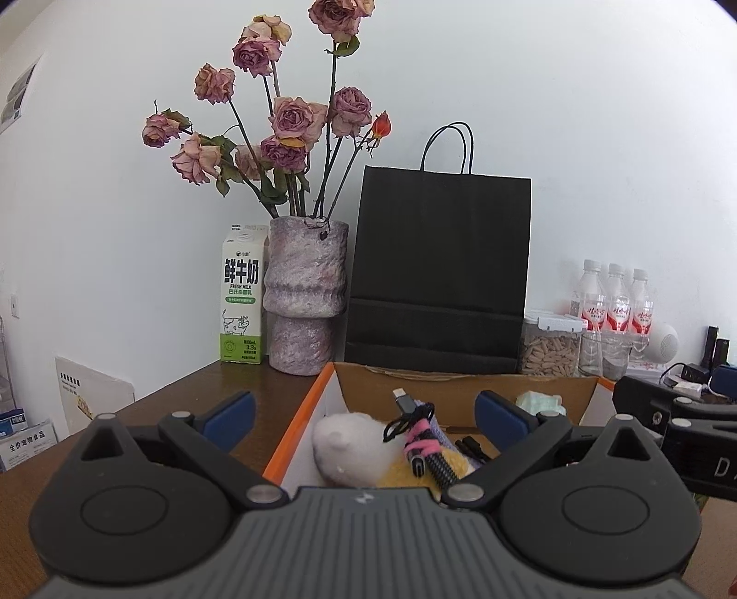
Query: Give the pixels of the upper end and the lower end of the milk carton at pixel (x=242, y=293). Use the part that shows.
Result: (x=247, y=222) and (x=241, y=363)
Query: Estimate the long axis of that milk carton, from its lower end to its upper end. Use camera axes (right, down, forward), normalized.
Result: x=0.07, y=-0.99, z=-0.07
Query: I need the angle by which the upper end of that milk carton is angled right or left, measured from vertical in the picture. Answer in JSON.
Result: {"direction": "right", "degrees": 2}
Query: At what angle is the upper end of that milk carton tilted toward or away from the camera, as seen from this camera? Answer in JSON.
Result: {"direction": "toward", "degrees": 4}
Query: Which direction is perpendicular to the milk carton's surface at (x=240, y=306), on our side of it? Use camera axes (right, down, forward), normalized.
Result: x=0.11, y=0.09, z=-0.99
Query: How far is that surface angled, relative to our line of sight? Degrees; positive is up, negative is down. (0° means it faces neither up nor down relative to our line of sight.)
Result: -6
